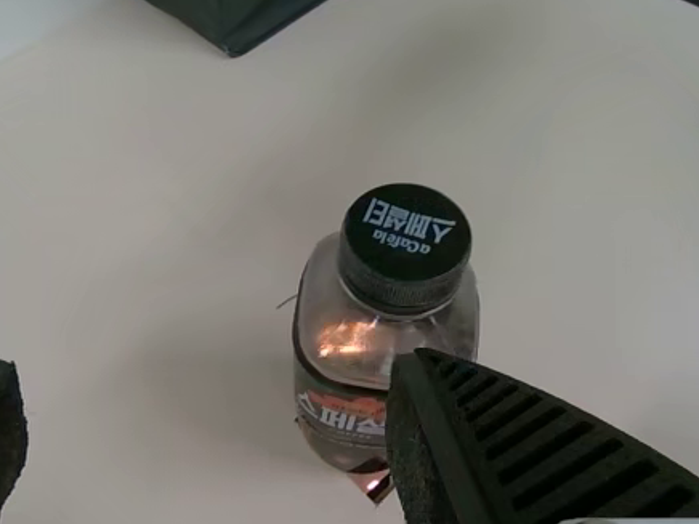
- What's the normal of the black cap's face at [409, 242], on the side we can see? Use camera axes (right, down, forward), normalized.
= (0.09, -0.54, -0.84)
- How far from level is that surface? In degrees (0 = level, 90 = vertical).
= 1 deg
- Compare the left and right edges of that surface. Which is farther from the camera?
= right
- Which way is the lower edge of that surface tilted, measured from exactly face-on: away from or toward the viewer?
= toward
